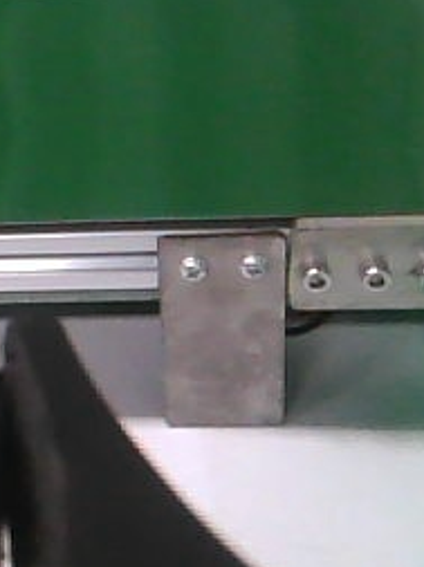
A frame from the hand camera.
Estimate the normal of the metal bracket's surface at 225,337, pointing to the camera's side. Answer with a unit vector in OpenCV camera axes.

x=0.06, y=0.64, z=-0.77

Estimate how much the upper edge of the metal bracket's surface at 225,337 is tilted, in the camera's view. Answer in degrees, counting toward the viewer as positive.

42

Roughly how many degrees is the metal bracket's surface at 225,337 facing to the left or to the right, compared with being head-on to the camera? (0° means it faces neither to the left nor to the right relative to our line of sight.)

Right by 5°.

